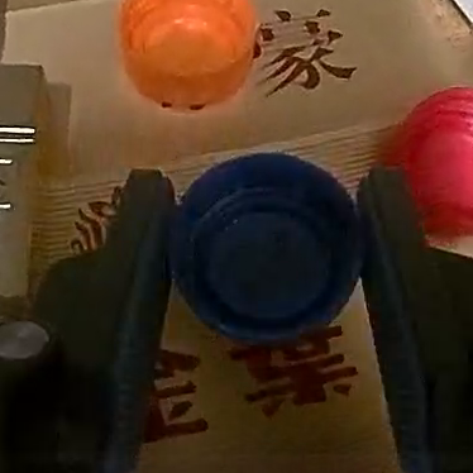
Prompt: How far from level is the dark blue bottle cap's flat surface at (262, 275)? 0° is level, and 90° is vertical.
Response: 33 degrees

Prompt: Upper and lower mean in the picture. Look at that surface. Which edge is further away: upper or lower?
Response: lower

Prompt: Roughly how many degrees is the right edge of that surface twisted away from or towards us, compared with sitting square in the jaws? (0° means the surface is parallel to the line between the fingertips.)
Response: 0 degrees

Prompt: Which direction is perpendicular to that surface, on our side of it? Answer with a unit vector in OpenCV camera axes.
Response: x=-0.02, y=0.13, z=-0.99

